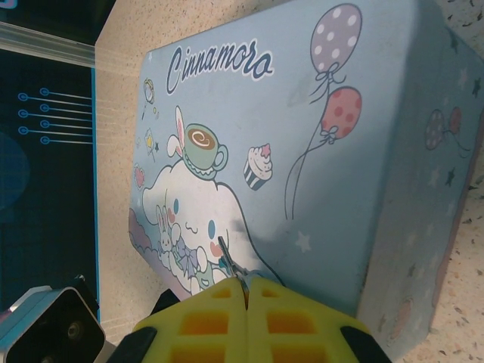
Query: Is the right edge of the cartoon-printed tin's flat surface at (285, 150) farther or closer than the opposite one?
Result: Closer.
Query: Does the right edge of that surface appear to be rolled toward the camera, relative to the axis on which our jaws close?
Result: Yes.
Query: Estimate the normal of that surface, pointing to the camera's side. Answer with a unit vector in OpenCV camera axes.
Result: x=-0.78, y=0.00, z=-0.62
